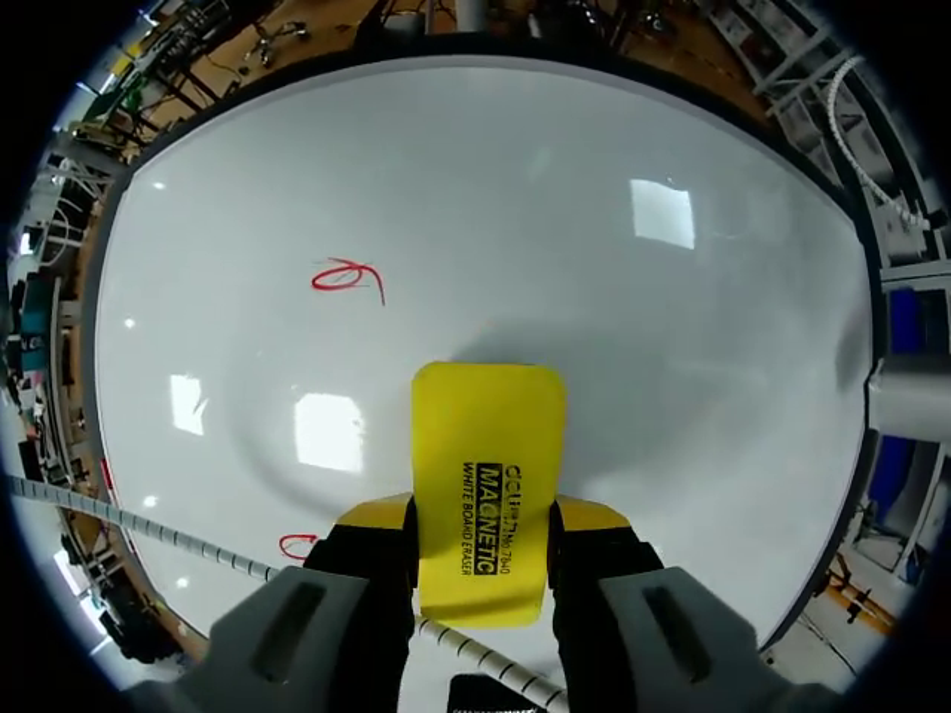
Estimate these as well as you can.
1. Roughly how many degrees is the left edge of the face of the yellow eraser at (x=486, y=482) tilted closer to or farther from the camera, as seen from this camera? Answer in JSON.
{"direction": "closer", "degrees": 2}
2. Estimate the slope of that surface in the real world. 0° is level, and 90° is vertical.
7°
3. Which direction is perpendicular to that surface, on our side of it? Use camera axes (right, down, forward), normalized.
(0.00, -0.09, -1.00)
